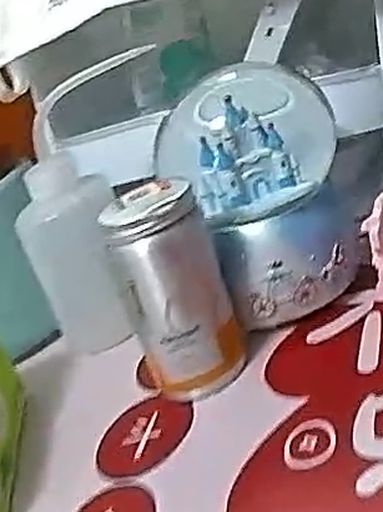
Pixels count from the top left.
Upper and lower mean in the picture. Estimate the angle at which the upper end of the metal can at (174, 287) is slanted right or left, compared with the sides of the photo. 18° left.
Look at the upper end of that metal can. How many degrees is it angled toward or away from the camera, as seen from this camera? 20° toward the camera.
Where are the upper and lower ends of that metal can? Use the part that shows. (143, 183) and (210, 391)
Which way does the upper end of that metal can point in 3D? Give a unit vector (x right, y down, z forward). (-0.31, -0.90, -0.31)
